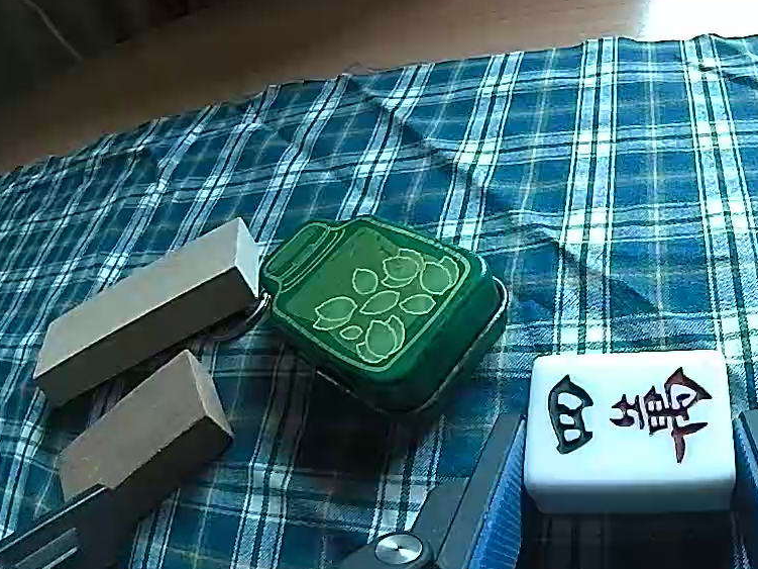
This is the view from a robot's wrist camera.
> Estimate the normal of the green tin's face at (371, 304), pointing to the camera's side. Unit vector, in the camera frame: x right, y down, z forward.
x=-0.39, y=-0.61, z=-0.69
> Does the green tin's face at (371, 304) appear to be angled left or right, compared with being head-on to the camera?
Left.
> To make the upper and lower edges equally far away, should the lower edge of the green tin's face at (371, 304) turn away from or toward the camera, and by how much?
Turn it away from the camera by 40°.
